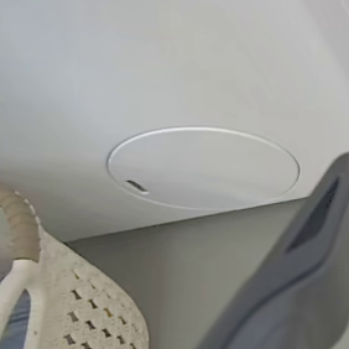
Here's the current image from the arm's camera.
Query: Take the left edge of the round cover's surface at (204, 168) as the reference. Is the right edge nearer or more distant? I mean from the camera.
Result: Nearer.
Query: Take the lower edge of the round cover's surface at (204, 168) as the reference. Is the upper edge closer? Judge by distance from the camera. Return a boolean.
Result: True
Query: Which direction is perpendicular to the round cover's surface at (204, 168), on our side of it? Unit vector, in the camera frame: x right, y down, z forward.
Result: [-0.12, 0.90, -0.43]
